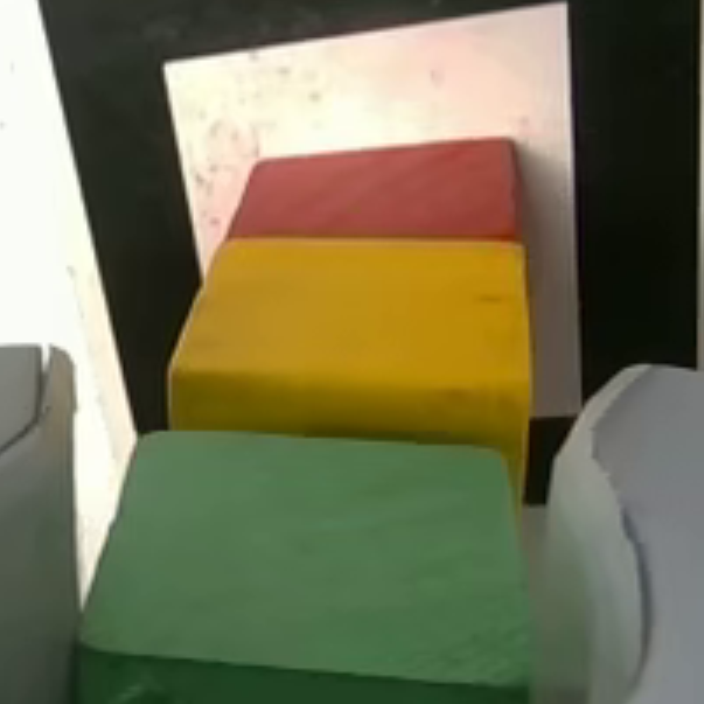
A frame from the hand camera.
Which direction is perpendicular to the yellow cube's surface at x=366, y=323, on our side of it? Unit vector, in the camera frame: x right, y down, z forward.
[-0.01, -0.87, -0.49]
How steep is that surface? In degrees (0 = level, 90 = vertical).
88 degrees
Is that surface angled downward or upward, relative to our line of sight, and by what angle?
up by 62 degrees
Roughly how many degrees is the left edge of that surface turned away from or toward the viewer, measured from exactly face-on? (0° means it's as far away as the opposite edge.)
away by 1 degree
